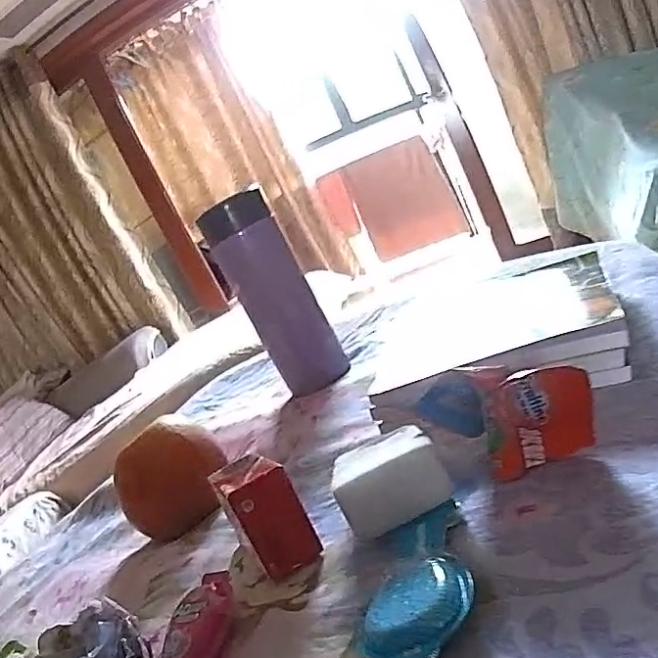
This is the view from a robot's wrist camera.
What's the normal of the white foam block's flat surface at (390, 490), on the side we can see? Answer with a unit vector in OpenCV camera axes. [-0.13, -0.15, -0.98]
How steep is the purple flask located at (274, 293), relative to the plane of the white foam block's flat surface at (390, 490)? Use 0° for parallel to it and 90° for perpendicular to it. 20°.
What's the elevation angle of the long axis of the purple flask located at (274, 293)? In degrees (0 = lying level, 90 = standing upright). 86°.
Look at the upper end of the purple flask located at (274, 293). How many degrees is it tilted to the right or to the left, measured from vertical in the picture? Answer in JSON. {"direction": "left", "degrees": 27}
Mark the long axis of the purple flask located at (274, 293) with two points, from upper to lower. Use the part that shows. (227, 198) and (323, 388)
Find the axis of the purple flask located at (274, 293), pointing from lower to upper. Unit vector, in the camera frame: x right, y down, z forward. [-0.44, -0.89, -0.15]
